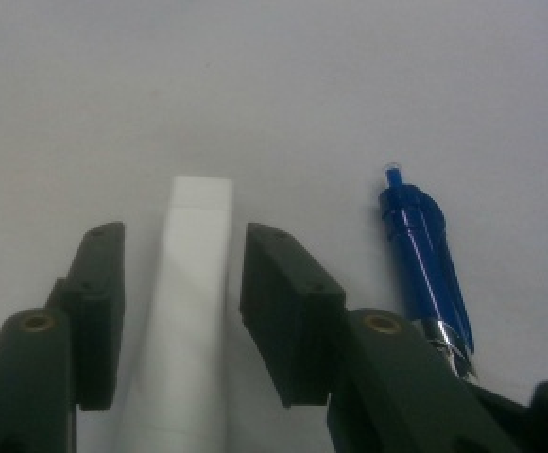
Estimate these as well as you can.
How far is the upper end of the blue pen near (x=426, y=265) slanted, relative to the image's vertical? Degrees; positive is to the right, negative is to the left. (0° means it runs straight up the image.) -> -18
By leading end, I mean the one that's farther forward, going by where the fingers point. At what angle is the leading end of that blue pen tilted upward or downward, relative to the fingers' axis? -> Upward by 42°.
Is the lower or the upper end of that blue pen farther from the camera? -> The upper end.
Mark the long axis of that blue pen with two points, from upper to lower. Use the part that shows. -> (x=393, y=165) and (x=462, y=376)
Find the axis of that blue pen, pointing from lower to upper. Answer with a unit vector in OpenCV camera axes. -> x=-0.10, y=-0.86, z=0.50
